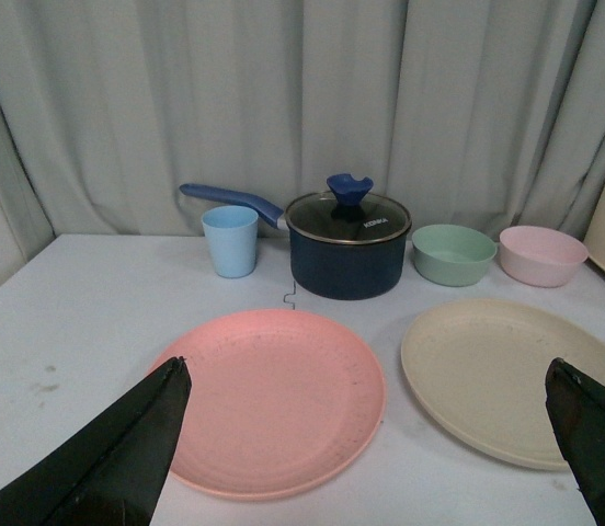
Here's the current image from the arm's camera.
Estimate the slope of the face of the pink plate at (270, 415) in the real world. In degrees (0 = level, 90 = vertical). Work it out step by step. Normal (right, down, forward): (-0.02, -0.86, -0.50)
Up: (-0.01, -0.87, -0.50)
Result: 0°.
